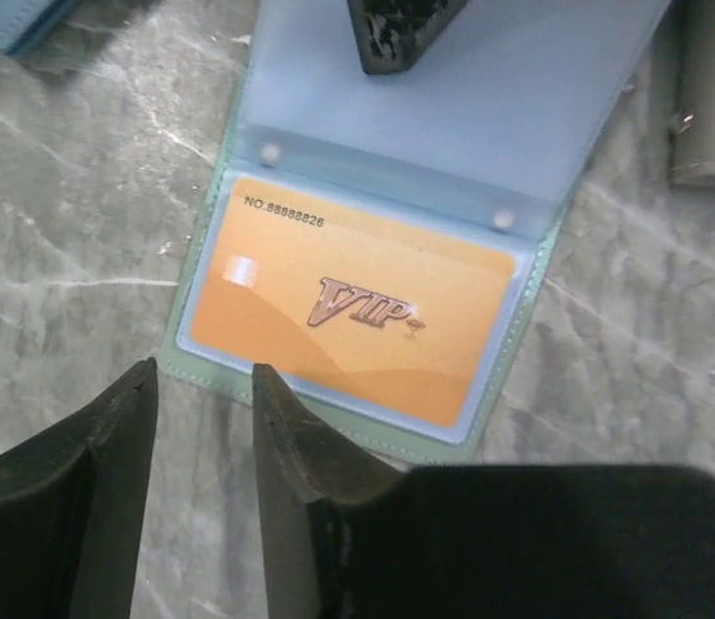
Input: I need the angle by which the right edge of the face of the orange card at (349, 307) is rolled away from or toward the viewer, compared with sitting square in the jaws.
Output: Toward the viewer by 9 degrees
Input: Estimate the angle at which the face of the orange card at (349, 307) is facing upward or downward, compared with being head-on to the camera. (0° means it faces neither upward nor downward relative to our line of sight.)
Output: Downward by 7 degrees
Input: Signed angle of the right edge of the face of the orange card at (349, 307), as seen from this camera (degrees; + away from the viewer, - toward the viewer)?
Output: 3
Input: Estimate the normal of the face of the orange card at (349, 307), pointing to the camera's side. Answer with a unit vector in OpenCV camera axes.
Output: (0.06, 0.13, -0.99)
